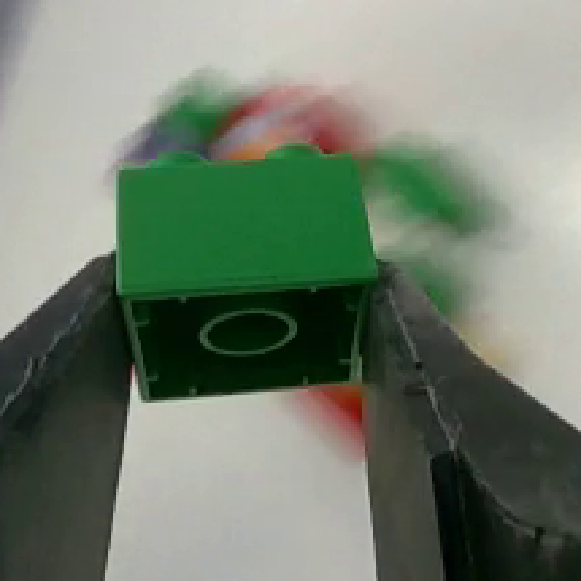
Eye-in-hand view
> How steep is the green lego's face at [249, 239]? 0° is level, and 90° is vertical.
51°
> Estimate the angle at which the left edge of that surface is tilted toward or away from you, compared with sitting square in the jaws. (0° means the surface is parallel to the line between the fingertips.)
2° toward
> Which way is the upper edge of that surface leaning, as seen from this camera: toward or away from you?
Away
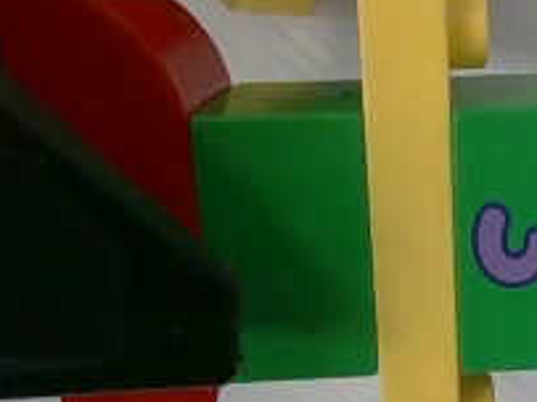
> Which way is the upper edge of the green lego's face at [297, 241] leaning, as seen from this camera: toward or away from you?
Toward
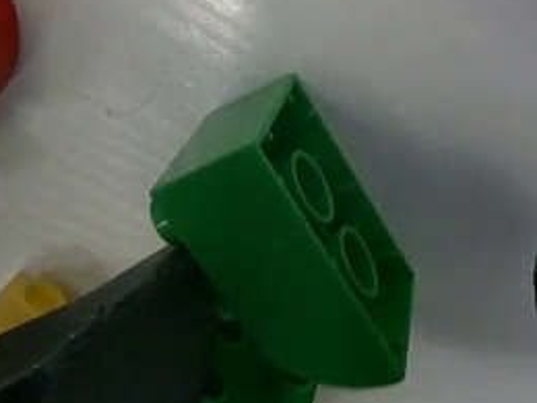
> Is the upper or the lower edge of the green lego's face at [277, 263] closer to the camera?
Upper
